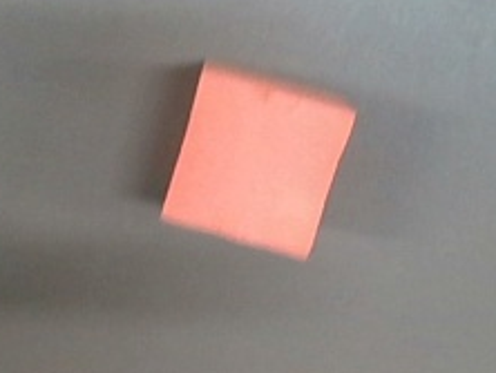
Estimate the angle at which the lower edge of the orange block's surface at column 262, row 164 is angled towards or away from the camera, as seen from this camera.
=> 11 degrees away
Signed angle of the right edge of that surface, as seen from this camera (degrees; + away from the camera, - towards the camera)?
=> 1
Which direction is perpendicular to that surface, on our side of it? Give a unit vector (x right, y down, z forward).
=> (0.00, 0.21, -0.98)
